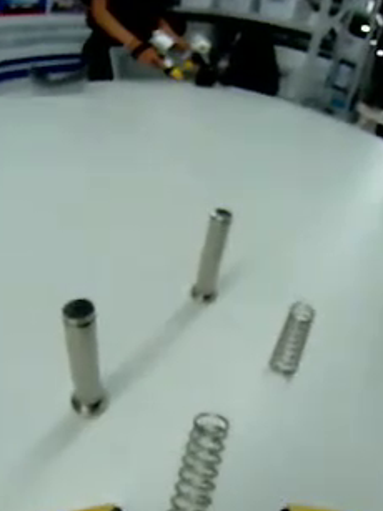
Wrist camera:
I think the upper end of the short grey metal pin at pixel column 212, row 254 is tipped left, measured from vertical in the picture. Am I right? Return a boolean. false
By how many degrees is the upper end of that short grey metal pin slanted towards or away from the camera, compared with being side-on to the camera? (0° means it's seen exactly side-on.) 33° towards
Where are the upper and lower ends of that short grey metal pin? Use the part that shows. column 222, row 208 and column 201, row 301
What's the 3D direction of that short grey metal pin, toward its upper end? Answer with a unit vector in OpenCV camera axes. (0.14, -0.82, -0.55)
